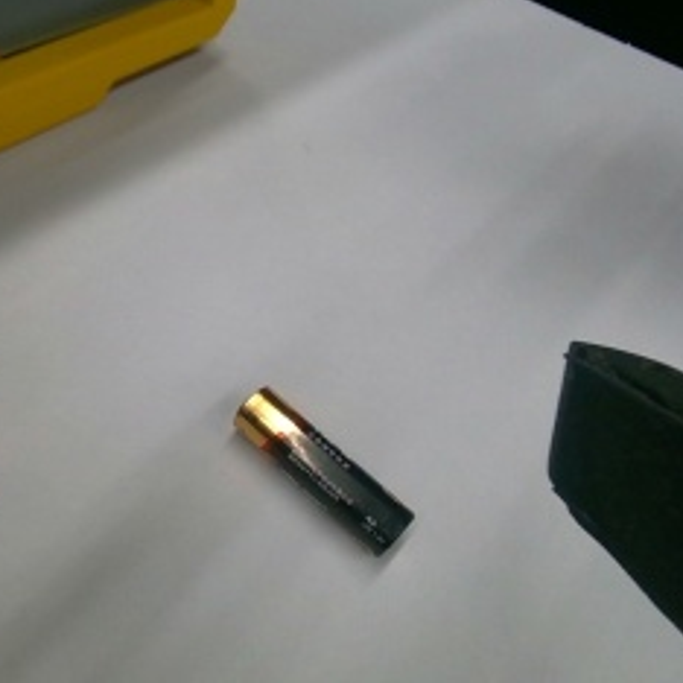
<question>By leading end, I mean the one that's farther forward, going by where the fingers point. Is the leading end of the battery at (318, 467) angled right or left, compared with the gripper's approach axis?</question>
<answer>left</answer>
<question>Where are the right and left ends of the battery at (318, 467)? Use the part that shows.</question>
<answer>(396, 539) and (247, 401)</answer>
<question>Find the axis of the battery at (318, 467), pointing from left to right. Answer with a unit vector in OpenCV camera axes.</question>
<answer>x=0.75, y=0.63, z=-0.21</answer>
